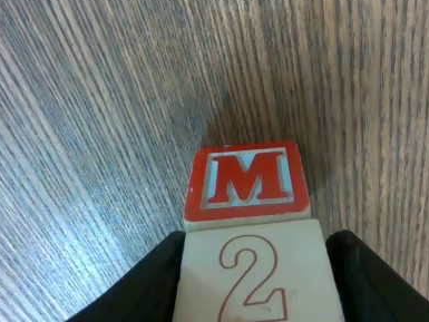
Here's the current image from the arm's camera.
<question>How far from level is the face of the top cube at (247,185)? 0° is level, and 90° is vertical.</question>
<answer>83 deg</answer>
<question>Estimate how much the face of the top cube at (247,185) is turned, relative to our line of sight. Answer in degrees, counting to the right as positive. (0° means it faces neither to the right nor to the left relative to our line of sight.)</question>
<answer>-6</answer>
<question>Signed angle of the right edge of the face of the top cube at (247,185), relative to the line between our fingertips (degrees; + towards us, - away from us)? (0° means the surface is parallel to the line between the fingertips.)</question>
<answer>3</answer>
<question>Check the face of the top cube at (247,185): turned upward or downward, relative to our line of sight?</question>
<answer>Up</answer>
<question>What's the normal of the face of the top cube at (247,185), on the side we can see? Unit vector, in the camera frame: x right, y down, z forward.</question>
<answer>x=-0.13, y=-0.72, z=-0.68</answer>
